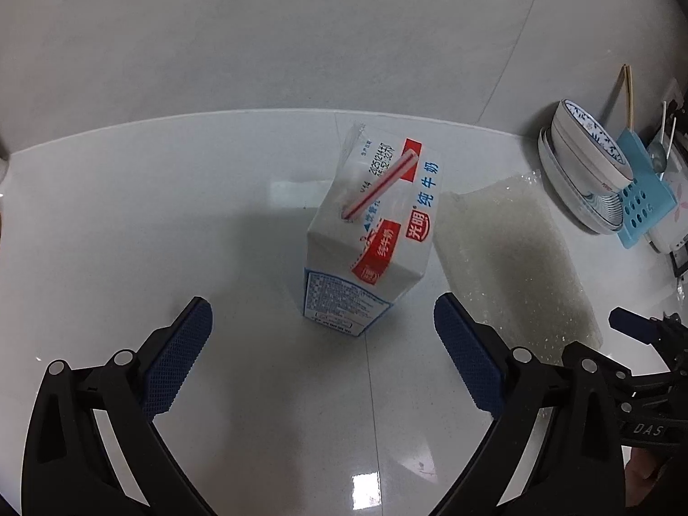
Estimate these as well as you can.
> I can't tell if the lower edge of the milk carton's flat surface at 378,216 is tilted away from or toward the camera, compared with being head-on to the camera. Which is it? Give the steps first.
Normal (right, down, forward): x=0.15, y=-0.41, z=-0.90
Result: Toward
